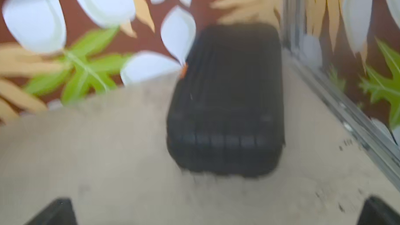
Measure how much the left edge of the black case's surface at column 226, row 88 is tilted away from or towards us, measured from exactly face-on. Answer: 10° away
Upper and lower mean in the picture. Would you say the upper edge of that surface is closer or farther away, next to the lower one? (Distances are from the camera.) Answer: Farther away
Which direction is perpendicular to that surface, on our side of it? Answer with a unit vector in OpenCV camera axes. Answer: (-0.17, -0.71, -0.69)
